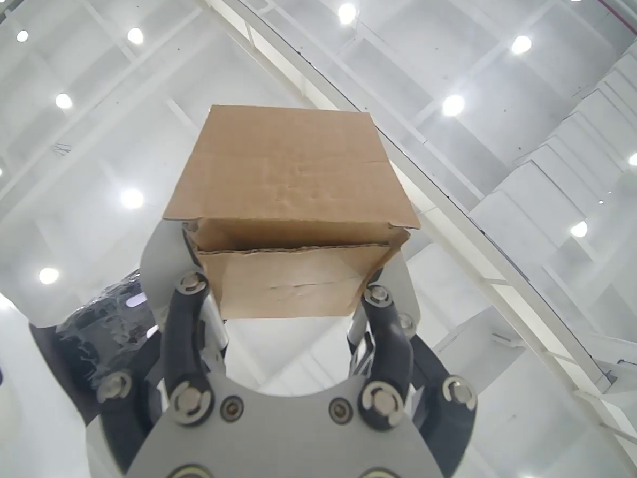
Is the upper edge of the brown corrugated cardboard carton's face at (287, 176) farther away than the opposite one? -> Yes
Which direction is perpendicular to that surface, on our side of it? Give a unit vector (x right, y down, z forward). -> x=0.15, y=-0.62, z=-0.77
